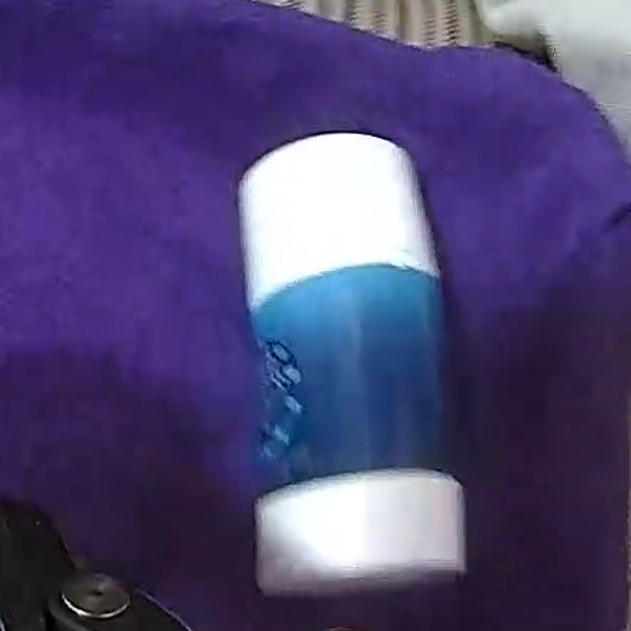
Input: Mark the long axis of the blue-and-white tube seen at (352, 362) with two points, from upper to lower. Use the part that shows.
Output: (323, 133) and (354, 592)
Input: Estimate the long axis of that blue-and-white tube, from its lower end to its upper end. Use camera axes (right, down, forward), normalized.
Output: [-0.09, -0.92, 0.38]
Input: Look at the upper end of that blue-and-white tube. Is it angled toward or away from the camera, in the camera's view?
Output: away
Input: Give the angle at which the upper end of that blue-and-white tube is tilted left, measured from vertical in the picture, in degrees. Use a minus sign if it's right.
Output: 4
